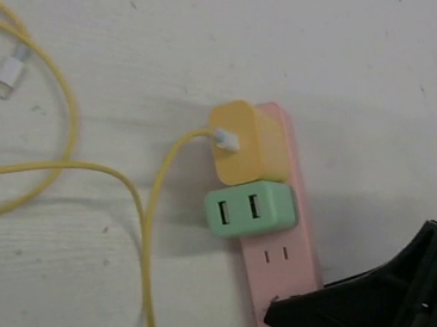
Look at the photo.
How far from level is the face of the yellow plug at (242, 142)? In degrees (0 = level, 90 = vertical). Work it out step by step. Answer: Normal (right, down, forward): (-0.38, -0.07, -0.92)
Up: (0.41, -0.25, -0.88)
Result: 48°.
